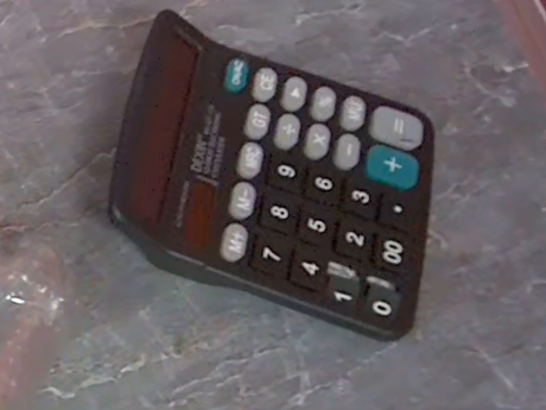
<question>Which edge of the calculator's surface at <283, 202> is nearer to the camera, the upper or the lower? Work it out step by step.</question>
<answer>Normal (right, down, forward): (0.49, -0.41, -0.77)
Result: the lower edge</answer>
